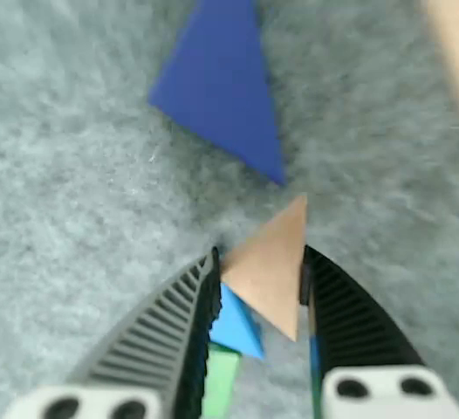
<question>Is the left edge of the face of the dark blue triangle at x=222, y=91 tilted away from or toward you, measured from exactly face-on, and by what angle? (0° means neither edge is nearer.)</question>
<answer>Away from me by 4 degrees.</answer>
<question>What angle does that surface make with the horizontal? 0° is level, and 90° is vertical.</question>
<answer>3 degrees.</answer>
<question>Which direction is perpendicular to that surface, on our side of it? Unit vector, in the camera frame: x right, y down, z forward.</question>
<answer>[-0.06, 0.38, -0.92]</answer>
